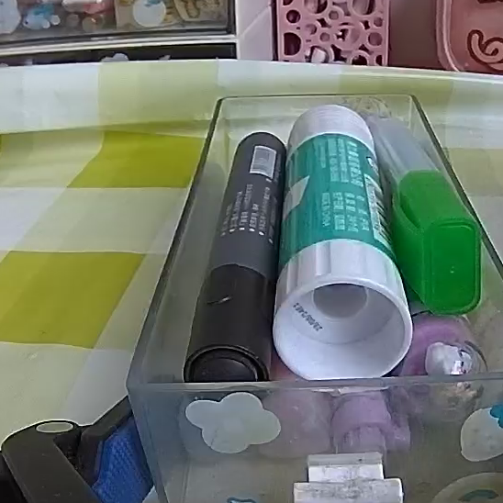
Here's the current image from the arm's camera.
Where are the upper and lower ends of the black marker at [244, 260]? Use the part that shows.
[266, 133] and [223, 387]
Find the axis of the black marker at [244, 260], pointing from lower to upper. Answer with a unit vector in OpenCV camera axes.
(0.09, -0.56, 0.82)
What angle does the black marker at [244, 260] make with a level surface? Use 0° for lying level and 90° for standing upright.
4 deg.
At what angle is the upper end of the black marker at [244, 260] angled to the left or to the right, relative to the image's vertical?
To the right by 10 deg.
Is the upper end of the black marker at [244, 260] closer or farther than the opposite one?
Farther.
